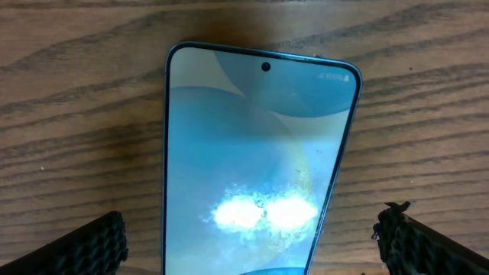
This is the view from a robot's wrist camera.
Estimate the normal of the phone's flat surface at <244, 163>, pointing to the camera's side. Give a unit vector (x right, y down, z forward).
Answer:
(-0.01, 0.35, -0.94)
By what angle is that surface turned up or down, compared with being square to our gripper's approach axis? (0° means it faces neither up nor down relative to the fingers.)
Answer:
6 degrees up
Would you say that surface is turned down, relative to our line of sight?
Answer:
yep
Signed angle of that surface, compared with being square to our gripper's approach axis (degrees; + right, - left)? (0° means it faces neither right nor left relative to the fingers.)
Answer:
0
